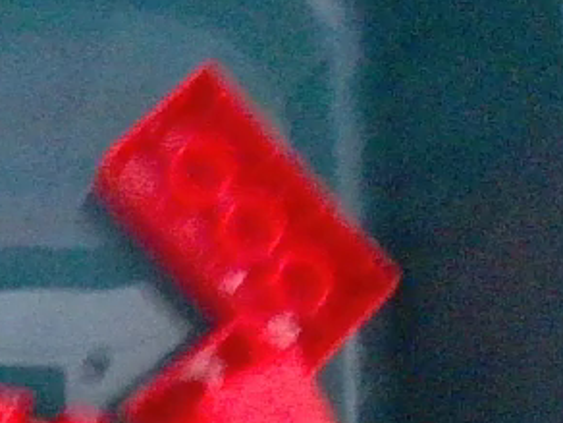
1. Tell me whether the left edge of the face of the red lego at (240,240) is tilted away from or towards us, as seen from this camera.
towards
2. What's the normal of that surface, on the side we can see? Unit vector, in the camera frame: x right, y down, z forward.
(0.29, -0.21, -0.93)
